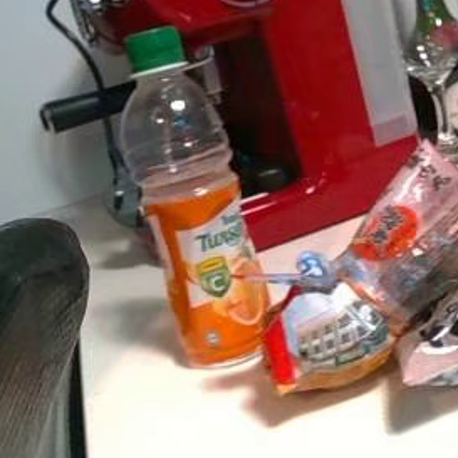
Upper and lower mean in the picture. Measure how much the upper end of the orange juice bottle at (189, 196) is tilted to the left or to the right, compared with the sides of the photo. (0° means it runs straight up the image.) to the left by 14 degrees
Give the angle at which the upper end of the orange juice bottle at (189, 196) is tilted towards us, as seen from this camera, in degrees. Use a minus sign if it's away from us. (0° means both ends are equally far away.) 3
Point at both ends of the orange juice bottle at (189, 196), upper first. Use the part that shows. (147, 30) and (231, 362)
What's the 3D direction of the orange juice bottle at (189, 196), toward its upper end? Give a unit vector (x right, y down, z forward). [-0.24, -0.96, -0.12]
